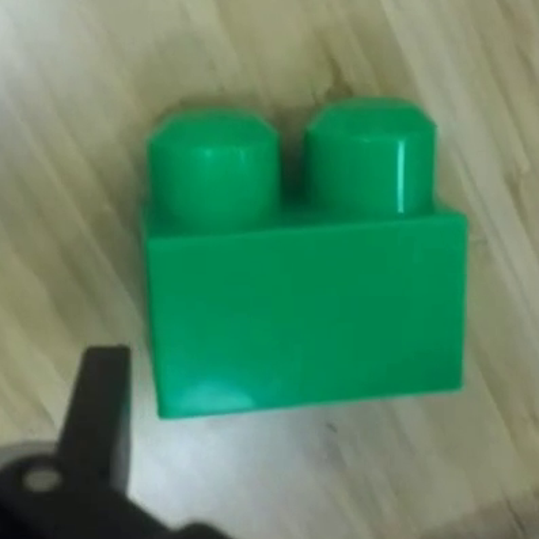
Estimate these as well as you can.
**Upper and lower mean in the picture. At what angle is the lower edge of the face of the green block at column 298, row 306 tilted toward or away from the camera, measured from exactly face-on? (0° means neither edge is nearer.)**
Away by 20°.

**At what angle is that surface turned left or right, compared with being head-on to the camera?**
Right by 11°.

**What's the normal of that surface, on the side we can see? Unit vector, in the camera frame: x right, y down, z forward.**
(0.15, 0.31, -0.94)

